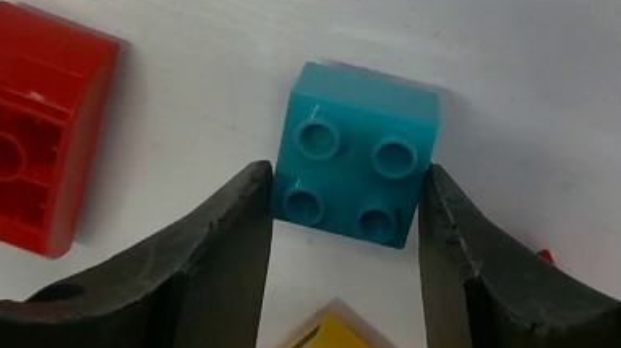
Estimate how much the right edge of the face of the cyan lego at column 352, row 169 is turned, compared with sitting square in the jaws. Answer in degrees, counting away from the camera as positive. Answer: -2
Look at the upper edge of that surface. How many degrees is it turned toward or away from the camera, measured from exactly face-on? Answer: 20° toward the camera
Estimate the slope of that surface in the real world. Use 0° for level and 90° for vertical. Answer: 3°
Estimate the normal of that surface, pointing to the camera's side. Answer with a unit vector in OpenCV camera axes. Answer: (-0.14, 0.35, -0.93)
